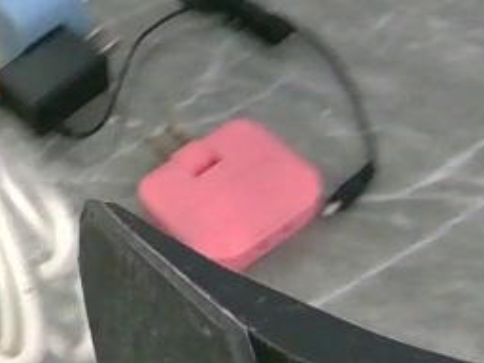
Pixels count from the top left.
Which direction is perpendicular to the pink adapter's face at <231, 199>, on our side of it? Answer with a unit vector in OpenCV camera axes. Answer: (0.04, -0.55, -0.83)
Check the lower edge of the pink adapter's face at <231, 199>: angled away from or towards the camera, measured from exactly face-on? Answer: Towards
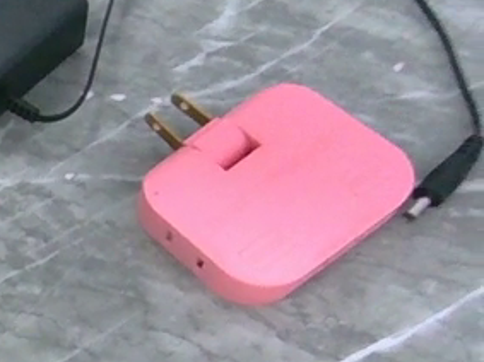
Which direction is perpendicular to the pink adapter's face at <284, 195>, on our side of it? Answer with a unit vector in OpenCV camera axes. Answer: (0.21, -0.50, -0.84)
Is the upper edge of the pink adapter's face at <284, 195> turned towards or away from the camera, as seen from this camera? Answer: Away
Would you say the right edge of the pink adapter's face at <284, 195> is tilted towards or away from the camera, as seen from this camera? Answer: Away
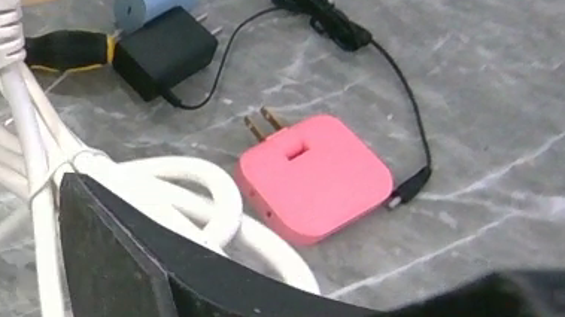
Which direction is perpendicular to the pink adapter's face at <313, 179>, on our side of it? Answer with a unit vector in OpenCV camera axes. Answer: (0.27, -0.46, -0.84)
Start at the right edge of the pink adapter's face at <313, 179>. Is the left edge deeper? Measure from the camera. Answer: No
